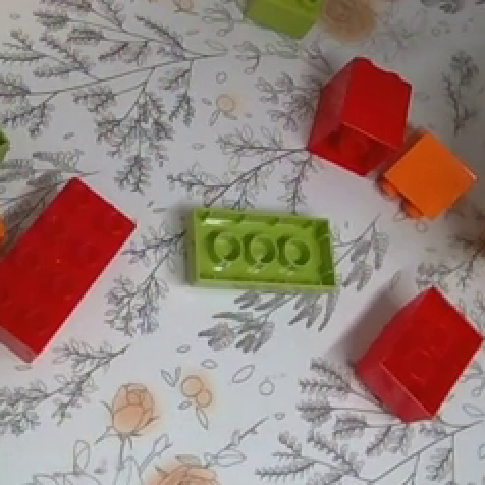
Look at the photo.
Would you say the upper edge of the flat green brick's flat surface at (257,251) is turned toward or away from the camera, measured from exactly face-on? away from the camera
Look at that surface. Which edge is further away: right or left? the right edge
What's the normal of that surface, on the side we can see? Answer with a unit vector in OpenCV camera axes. (0.40, -0.29, -0.87)
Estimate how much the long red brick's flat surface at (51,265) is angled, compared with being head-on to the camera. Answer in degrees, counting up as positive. 17
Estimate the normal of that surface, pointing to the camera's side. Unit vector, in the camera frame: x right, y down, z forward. (0.40, -0.31, -0.86)
